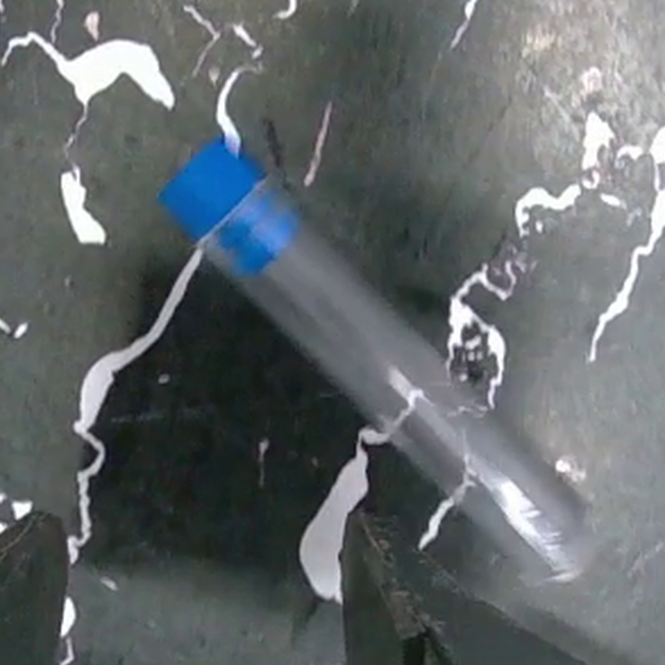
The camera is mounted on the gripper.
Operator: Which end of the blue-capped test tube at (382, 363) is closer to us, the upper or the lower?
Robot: Upper
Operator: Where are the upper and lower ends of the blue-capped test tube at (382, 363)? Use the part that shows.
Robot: (187, 163) and (582, 570)
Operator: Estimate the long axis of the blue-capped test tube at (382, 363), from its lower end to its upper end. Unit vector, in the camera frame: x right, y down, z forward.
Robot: [-0.69, -0.70, -0.18]
